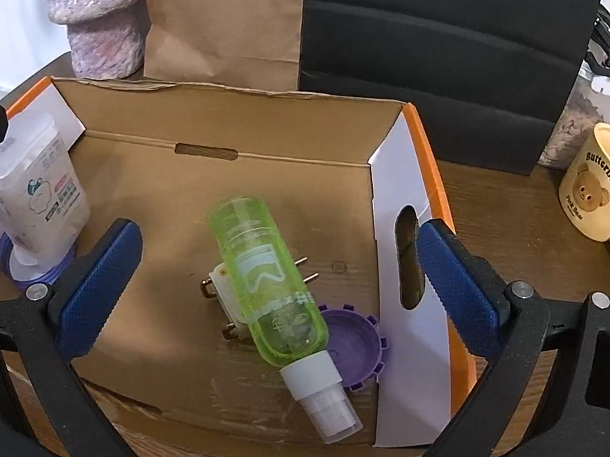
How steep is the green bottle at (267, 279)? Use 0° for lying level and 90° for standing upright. 5°
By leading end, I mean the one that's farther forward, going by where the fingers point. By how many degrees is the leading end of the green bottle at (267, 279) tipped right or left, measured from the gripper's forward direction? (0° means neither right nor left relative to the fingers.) 25° left
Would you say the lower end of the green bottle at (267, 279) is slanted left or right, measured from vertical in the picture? right
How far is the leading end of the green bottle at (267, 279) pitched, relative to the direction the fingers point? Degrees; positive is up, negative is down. 28
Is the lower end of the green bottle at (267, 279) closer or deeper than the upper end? closer
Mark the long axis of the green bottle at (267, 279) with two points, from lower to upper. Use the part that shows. (303, 359) and (234, 197)
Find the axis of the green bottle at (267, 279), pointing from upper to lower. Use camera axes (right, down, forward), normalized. x=0.42, y=0.81, z=-0.41
